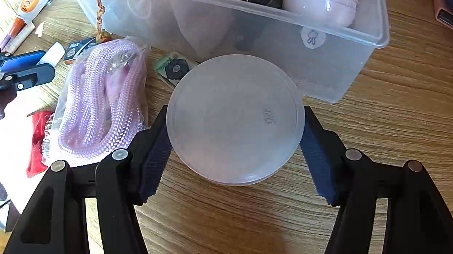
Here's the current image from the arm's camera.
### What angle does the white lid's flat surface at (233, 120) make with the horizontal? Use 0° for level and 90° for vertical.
13°.

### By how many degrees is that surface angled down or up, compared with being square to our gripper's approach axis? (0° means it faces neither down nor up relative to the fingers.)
Up by 41°.

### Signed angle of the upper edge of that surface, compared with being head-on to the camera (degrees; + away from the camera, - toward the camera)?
9

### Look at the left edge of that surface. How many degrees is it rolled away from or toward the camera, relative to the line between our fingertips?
Away by 3°.

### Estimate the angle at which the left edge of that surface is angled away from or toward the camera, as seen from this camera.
Away by 3°.

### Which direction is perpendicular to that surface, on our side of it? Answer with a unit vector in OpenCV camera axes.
(-0.09, -0.12, -0.99)

